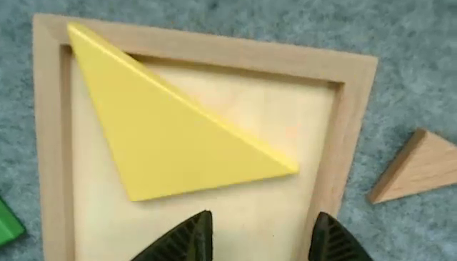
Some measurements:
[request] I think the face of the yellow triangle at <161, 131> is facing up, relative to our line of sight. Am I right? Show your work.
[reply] Normal (right, down, forward): (-0.09, 0.23, -0.97)
Result: No.
